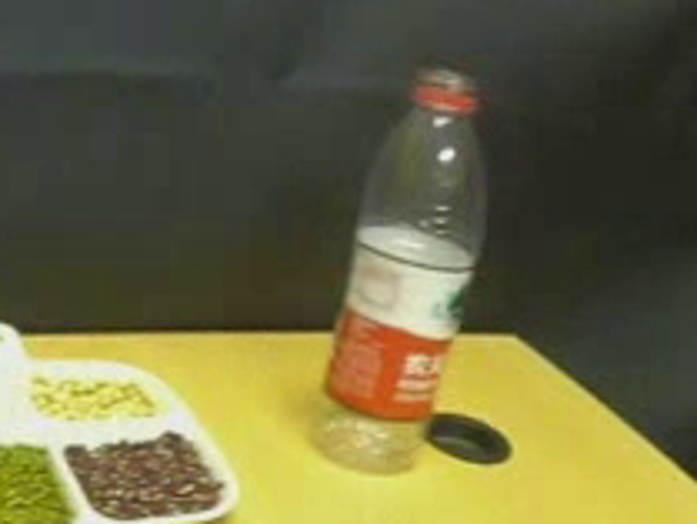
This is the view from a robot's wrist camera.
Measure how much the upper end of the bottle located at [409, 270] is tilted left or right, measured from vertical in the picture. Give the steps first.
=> Ends: upper [449, 71]; lower [354, 467]
Result: 14° right
